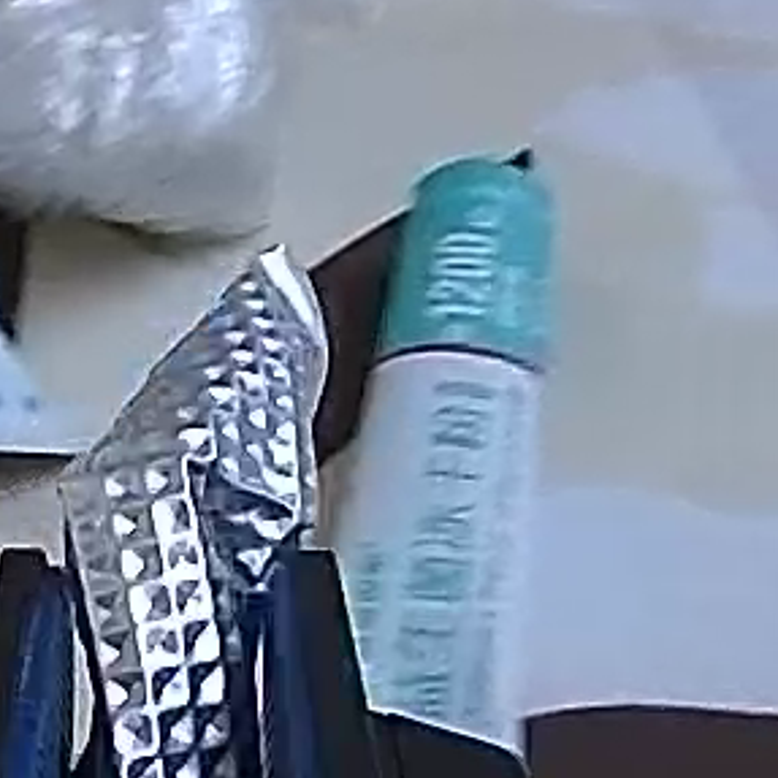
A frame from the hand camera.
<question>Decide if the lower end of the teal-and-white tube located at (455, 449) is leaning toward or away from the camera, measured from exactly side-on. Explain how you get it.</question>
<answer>Ends: lower (418, 739); upper (486, 157)
Axis, upper to lower (right, down, forward): x=-0.11, y=0.78, z=-0.62
Result: Toward the camera.</answer>
